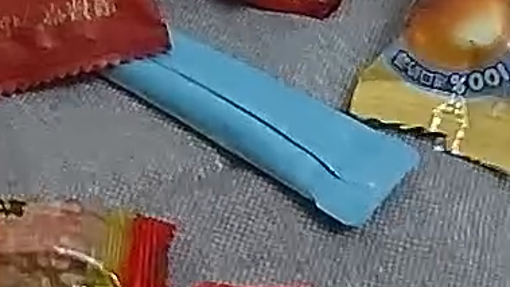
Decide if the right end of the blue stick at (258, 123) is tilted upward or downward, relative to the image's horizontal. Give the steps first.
Ends: right (396, 203); left (121, 44)
Result: down

